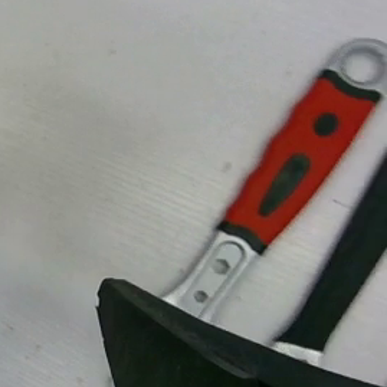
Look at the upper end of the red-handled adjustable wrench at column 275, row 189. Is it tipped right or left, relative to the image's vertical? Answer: Right
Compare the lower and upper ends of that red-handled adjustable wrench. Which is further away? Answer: Upper
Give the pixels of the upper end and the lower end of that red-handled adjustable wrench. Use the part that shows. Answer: column 378, row 41 and column 188, row 315
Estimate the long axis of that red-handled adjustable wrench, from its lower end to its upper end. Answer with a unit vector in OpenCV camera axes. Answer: (0.52, -0.85, 0.11)
